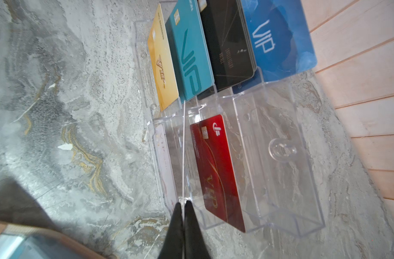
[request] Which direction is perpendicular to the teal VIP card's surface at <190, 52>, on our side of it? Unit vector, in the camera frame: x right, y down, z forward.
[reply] (-0.74, 0.13, -0.66)
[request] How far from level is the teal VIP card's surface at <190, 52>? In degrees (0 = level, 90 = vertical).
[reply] 70°
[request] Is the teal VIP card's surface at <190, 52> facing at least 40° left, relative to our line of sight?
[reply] yes
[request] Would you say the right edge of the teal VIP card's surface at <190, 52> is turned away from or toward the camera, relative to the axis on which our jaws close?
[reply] toward the camera
